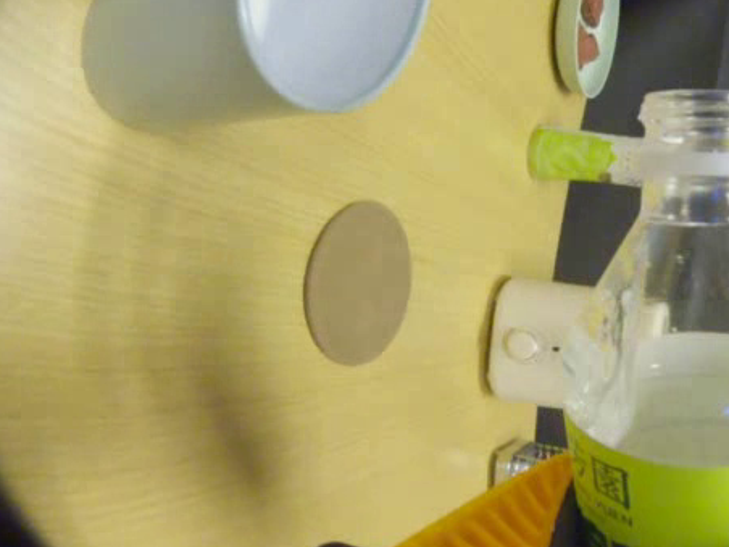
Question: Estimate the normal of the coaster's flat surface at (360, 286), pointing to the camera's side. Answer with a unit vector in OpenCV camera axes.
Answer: [0.83, 0.13, -0.54]

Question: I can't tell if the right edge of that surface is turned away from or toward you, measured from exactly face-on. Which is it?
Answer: away

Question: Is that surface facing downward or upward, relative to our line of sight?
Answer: down

